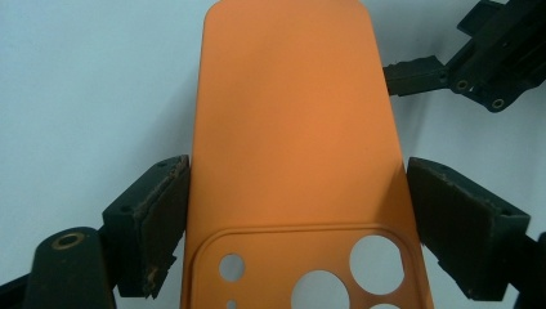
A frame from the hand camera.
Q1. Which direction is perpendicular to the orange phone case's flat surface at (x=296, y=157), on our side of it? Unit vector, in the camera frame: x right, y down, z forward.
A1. x=0.01, y=-0.38, z=-0.92

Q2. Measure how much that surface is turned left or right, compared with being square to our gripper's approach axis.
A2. right by 1 degree

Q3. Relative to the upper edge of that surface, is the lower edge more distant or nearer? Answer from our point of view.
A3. nearer

